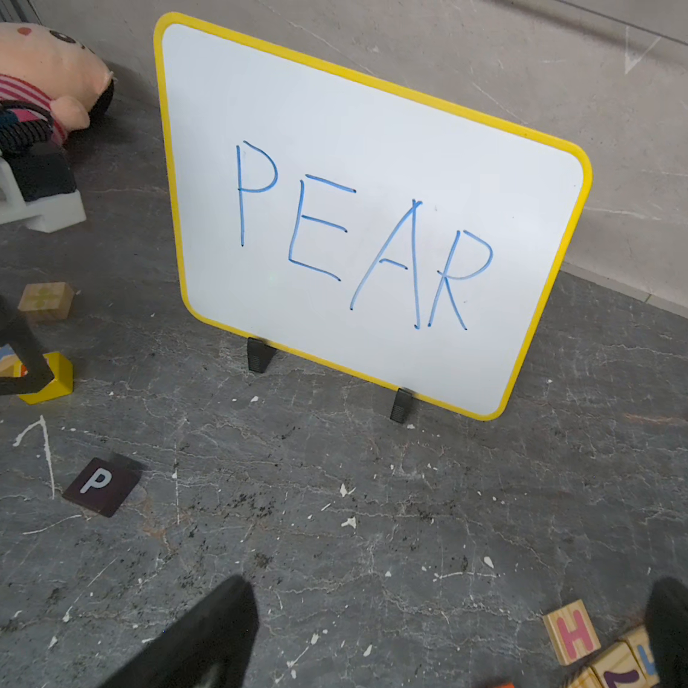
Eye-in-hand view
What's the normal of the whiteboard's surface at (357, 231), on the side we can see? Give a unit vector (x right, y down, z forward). [-0.41, 0.45, -0.79]
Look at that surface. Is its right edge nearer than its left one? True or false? True
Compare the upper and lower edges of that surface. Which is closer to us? The upper edge
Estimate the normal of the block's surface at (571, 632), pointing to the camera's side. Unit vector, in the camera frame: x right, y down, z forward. [-0.07, -0.59, -0.80]
